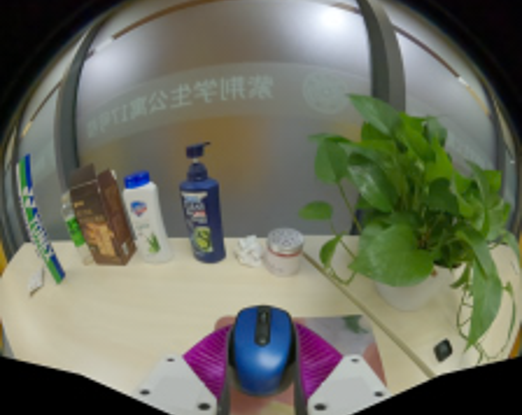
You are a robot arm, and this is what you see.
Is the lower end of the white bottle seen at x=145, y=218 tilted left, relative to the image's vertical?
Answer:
no
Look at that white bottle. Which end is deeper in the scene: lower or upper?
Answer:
lower
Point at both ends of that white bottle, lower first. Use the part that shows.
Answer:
x=159, y=263 and x=136, y=172
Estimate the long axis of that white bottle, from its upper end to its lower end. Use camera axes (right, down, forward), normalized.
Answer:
[-0.01, 0.92, 0.39]
